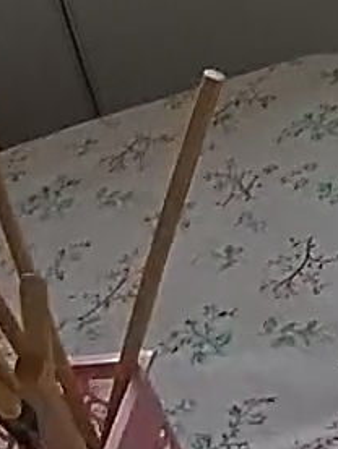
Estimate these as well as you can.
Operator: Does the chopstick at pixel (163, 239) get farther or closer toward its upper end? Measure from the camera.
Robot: closer
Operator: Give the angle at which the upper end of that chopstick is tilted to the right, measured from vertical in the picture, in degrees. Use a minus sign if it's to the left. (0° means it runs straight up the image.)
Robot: 16
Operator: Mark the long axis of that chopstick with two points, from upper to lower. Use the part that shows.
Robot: (216, 70) and (117, 409)
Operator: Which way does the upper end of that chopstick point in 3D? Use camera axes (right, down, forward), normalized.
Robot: [0.25, -0.84, -0.49]
